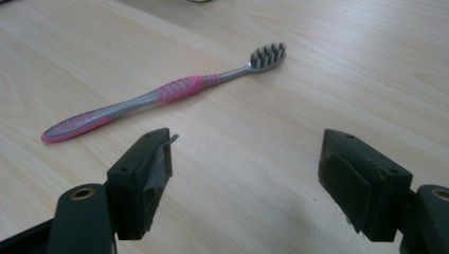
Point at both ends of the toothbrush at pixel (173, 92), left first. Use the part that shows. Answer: (40, 136) and (287, 55)
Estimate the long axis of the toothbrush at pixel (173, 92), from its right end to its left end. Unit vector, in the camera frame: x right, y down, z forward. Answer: x=-0.93, y=0.34, z=-0.16
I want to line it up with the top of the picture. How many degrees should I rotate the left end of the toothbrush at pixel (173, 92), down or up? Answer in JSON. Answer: {"turn": "up", "degrees": 18}
